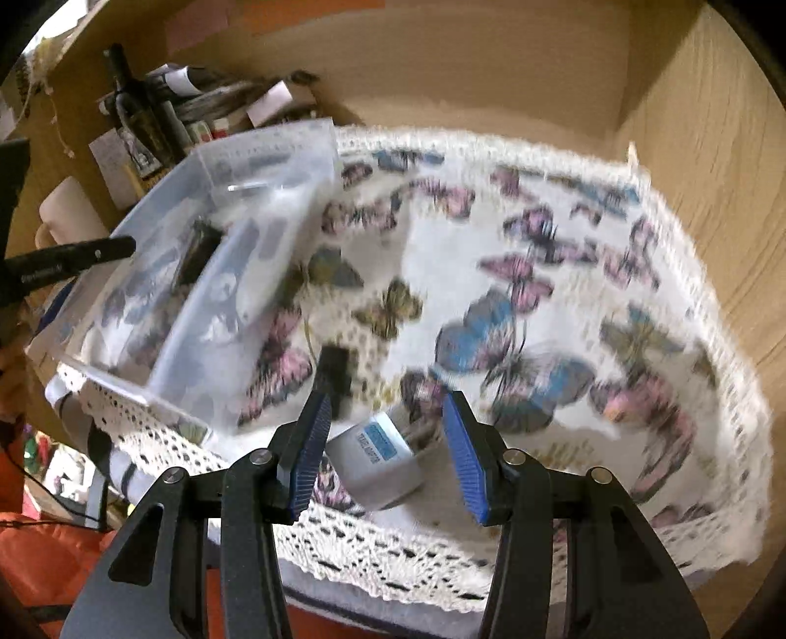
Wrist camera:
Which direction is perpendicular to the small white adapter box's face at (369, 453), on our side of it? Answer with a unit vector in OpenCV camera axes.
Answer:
x=-0.12, y=-0.49, z=-0.86
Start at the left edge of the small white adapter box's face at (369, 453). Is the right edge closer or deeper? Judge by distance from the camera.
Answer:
Closer
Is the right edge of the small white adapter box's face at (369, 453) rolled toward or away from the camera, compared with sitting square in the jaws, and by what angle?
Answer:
Toward by 9°
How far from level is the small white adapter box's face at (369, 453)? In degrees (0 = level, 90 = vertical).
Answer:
7°
